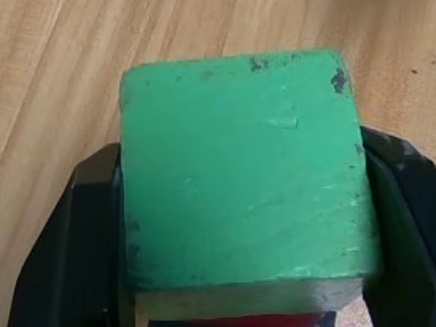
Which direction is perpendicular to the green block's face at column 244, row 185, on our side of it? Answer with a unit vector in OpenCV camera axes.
[0.00, -0.37, -0.93]
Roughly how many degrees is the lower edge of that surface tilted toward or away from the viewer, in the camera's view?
20° toward
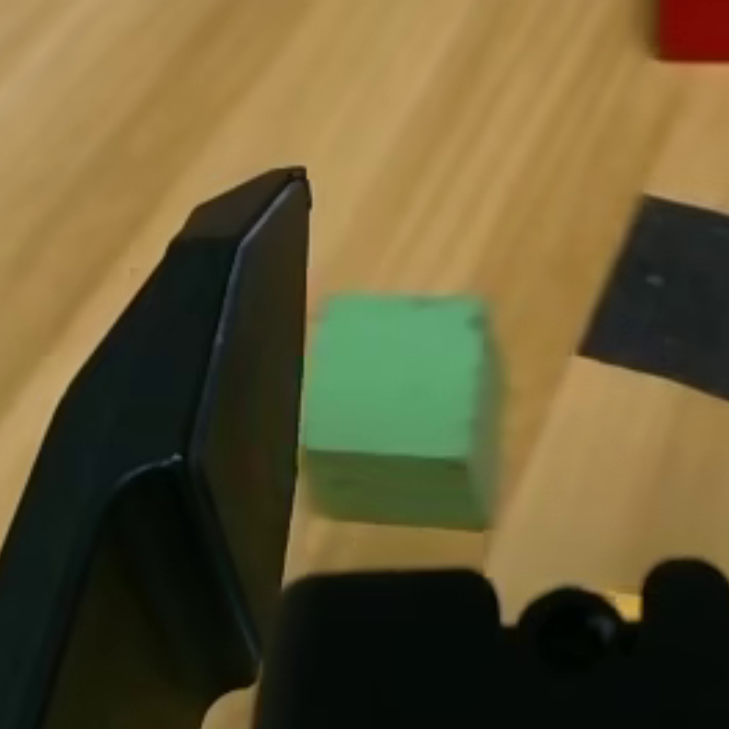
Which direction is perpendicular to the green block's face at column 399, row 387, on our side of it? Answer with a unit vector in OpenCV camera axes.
[-0.22, -0.45, -0.87]
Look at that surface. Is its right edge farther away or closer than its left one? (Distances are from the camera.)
closer
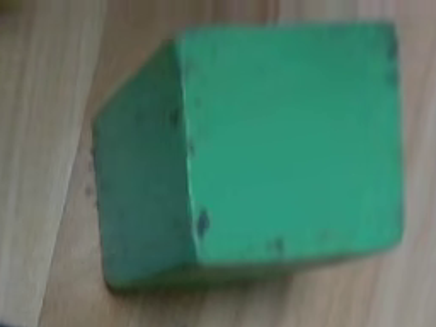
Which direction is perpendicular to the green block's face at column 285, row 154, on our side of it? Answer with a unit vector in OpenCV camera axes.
[0.48, -0.28, -0.83]
